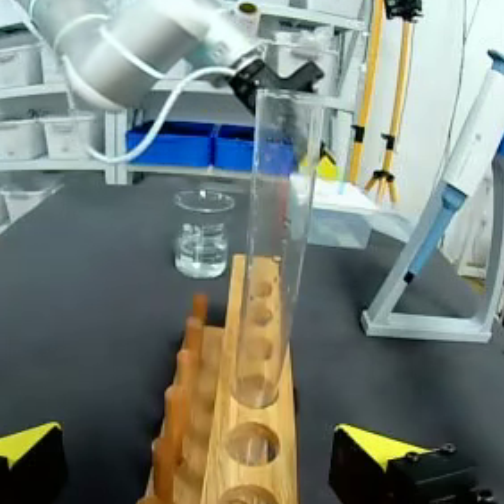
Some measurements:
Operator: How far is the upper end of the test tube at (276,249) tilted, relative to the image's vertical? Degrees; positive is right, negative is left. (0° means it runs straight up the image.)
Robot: 7
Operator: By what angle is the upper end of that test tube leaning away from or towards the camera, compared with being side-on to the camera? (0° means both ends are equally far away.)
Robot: 25 deg towards.
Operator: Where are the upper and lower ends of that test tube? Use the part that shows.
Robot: (290,91) and (253,407)
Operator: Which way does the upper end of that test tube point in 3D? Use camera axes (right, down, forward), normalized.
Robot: (0.09, -0.92, -0.37)
